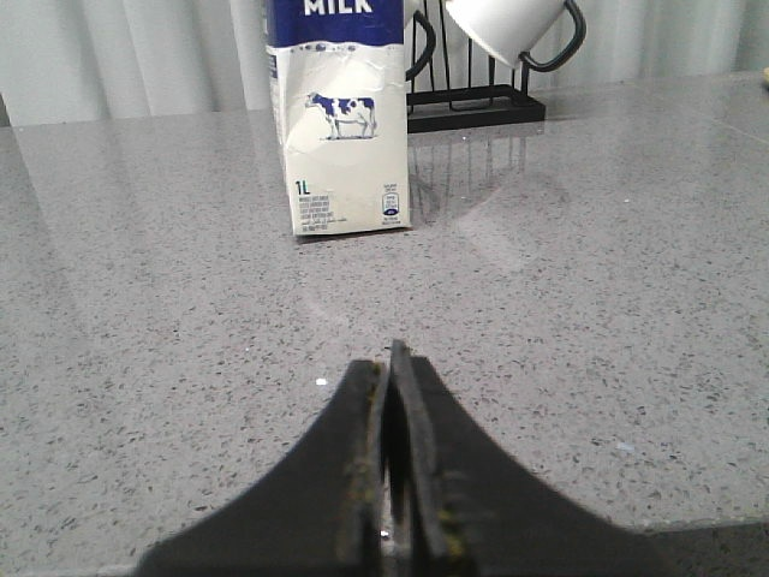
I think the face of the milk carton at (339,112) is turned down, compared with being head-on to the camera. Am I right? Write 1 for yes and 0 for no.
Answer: 1
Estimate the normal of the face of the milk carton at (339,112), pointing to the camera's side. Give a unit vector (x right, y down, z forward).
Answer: [0.10, 0.44, -0.89]
